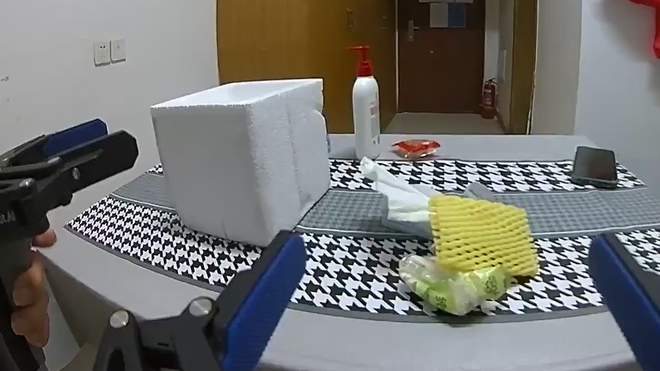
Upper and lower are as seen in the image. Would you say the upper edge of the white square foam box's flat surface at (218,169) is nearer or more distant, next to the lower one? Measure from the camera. Nearer.
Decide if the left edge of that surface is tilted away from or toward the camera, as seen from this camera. Away.
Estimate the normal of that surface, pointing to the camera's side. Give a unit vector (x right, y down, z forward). [-0.38, 0.41, -0.83]
